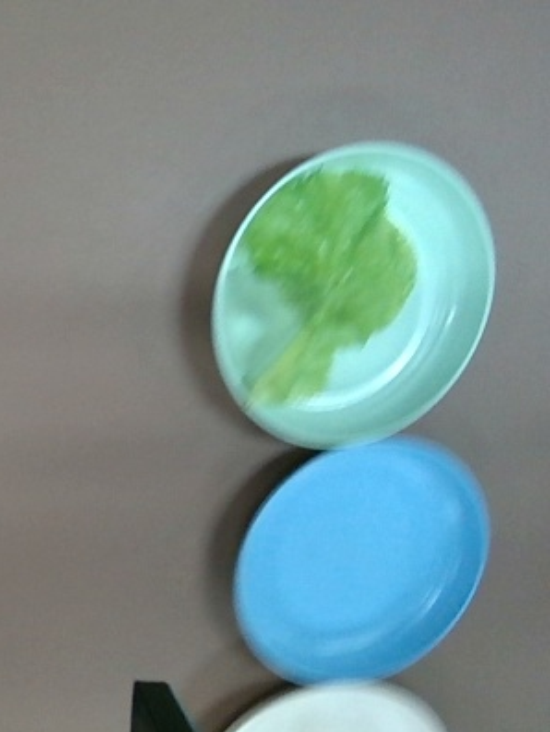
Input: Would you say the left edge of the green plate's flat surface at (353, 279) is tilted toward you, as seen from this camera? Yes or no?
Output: Yes.
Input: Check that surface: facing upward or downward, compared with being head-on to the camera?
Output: Down.
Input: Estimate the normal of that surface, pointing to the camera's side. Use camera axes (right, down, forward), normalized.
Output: [0.47, 0.21, -0.86]
